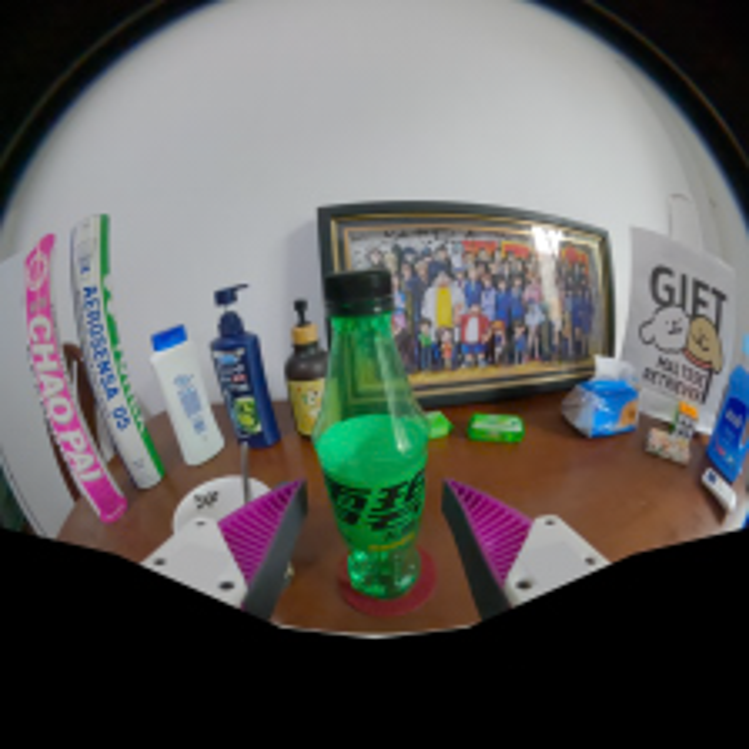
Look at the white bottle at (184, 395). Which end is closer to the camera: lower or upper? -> upper
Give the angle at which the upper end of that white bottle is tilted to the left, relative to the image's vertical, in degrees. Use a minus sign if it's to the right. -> 17
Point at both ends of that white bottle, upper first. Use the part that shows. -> (168, 329) and (208, 459)
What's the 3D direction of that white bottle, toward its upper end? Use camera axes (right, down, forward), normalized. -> (-0.07, -0.93, -0.37)
